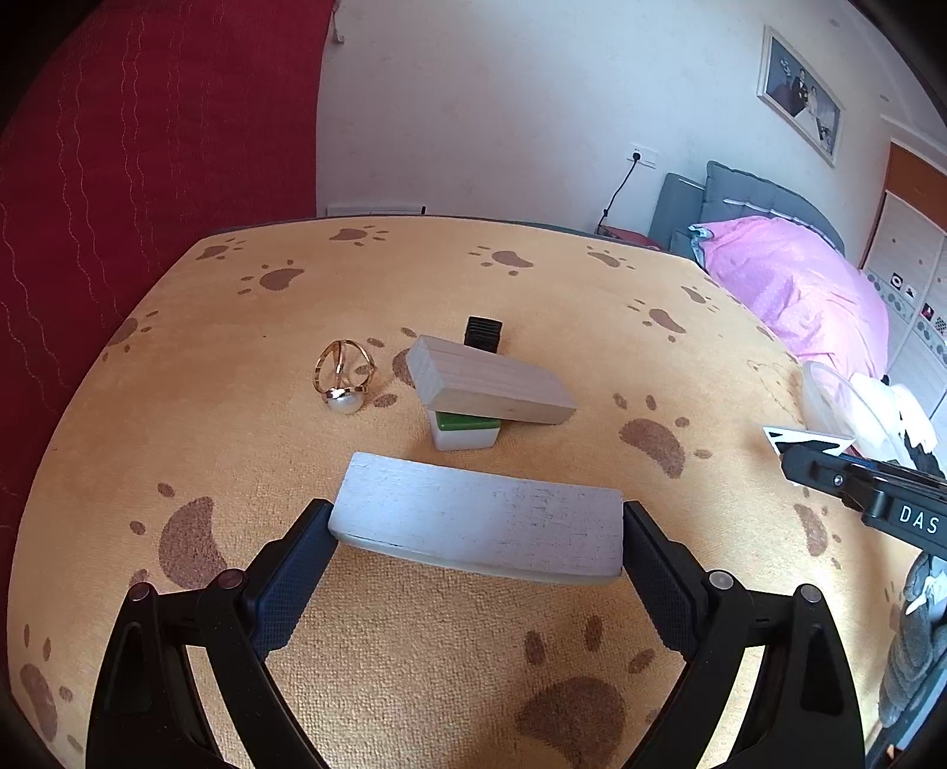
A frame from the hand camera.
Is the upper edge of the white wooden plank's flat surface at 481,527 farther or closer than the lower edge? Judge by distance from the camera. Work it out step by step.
Normal (right, down, forward): (0.00, -0.65, -0.76)
Result: Farther
